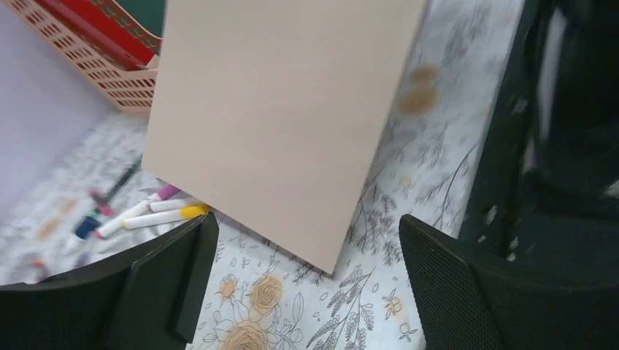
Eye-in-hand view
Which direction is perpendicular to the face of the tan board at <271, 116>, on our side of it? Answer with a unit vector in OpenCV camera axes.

x=-0.48, y=0.02, z=-0.88

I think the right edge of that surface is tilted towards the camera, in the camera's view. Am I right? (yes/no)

Yes

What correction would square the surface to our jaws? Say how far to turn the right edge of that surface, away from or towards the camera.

Turn it away from the camera by 28 degrees

